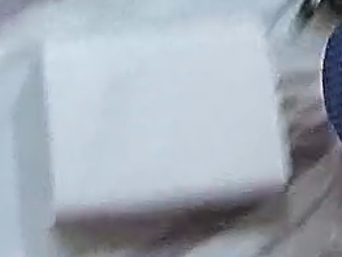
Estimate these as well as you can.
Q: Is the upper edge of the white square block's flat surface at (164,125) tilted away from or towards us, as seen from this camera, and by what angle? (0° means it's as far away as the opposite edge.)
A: 10 degrees away from us
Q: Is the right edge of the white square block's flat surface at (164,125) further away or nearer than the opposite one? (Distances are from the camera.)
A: further away
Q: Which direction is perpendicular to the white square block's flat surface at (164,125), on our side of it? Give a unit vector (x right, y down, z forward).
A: [0.19, -0.17, -0.97]
